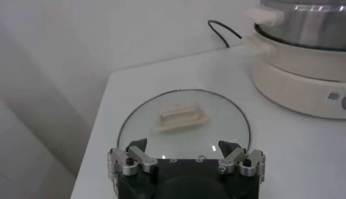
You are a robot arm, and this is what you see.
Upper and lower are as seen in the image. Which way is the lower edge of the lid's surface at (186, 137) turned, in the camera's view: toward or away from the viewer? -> toward
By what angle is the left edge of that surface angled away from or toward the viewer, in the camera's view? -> 7 degrees away
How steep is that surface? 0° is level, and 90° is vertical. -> 2 degrees
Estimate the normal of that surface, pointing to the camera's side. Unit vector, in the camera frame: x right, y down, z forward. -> (-0.15, -0.76, -0.64)
